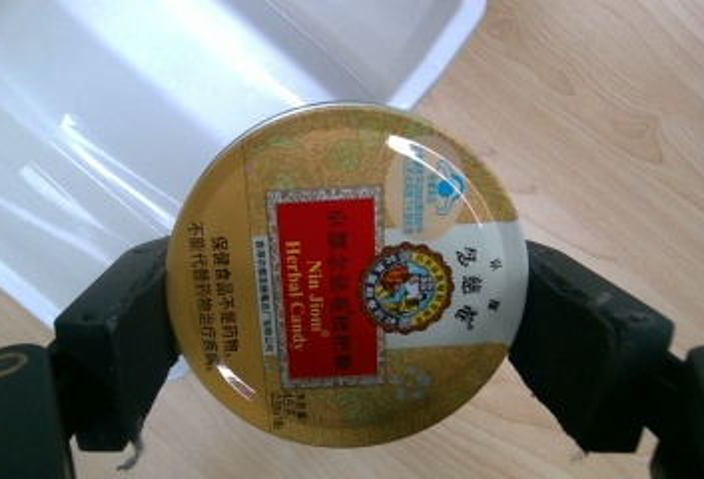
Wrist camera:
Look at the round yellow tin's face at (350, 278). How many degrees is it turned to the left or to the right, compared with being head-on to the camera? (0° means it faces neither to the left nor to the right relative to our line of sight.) 6° to the right
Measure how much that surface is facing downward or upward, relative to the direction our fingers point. 6° upward
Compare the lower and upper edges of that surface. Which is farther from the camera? the lower edge
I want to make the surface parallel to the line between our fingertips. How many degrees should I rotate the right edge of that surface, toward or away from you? turn it 1° away from me
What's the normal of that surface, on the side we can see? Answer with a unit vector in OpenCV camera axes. [0.10, 0.21, -0.97]
